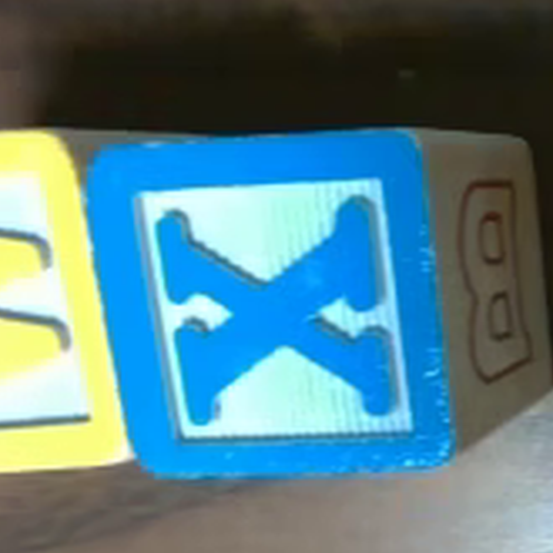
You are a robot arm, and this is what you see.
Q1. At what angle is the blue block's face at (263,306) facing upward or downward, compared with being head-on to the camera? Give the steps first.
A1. Normal (right, down, forward): x=-0.48, y=0.09, z=-0.88
Result: 7° downward

